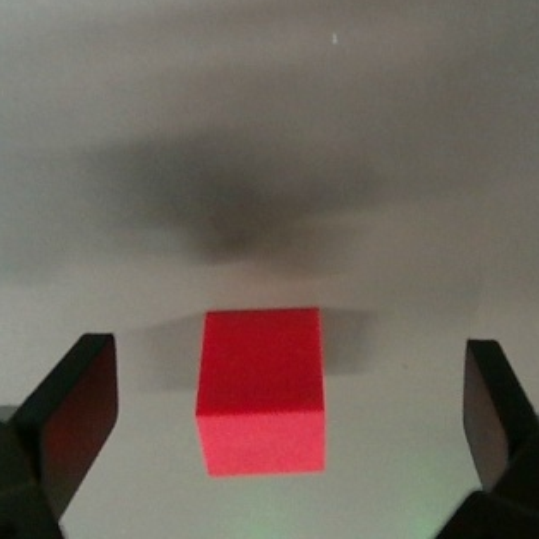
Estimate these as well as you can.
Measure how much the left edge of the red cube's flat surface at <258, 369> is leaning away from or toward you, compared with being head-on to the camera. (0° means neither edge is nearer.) 6 degrees away
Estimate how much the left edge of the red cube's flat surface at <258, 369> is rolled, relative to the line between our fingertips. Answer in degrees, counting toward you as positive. 0
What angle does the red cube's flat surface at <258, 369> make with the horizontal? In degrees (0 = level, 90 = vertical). 84 degrees
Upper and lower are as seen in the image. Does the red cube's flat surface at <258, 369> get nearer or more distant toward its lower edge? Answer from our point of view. nearer
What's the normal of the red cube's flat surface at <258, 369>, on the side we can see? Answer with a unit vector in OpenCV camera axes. (-0.08, -0.56, -0.83)
